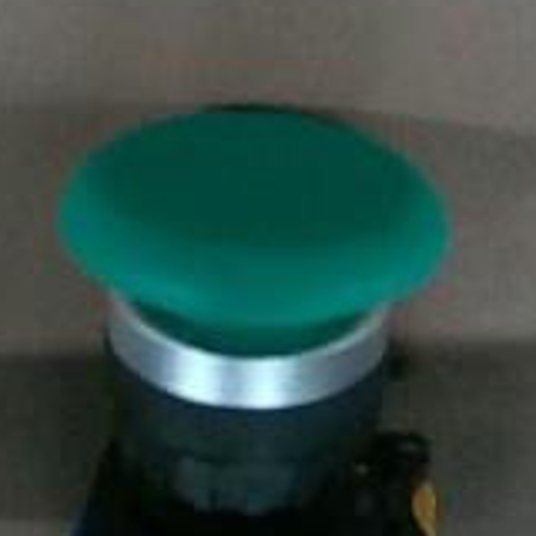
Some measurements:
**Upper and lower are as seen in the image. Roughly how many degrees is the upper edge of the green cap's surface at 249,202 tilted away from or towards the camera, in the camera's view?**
53° away

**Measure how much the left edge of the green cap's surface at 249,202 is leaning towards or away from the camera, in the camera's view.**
4° towards

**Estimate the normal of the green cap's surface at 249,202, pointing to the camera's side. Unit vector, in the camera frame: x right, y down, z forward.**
(0.05, -0.77, -0.63)

